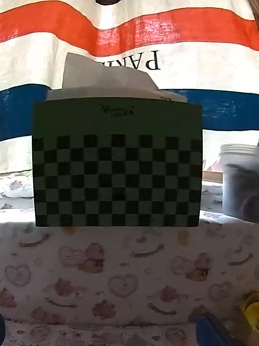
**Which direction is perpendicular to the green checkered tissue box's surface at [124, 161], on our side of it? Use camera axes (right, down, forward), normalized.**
(0.10, 0.03, -0.99)

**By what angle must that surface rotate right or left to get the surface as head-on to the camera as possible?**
turn it left by 5 deg

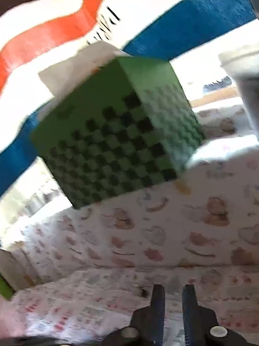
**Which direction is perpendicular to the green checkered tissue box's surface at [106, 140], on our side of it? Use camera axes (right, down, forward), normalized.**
(-0.46, 0.46, -0.76)

